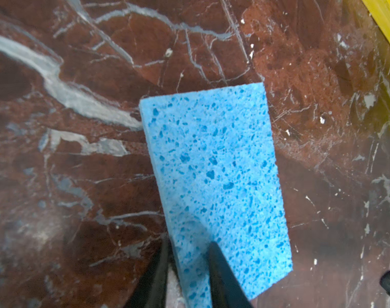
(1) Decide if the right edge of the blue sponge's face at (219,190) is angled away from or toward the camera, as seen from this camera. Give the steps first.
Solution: Normal (right, down, forward): [0.40, 0.03, -0.91]
Result: Away.
